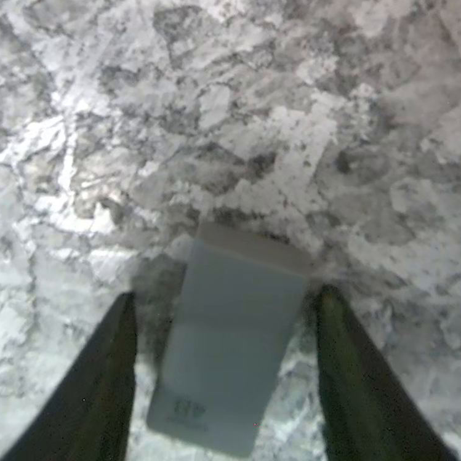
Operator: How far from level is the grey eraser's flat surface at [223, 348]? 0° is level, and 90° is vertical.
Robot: 1°.
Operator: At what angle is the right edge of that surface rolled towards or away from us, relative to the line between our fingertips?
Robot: Towards by 1°.
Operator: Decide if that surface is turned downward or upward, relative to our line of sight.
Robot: Down.
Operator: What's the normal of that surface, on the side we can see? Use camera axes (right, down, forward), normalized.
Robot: (-0.02, 0.46, -0.89)
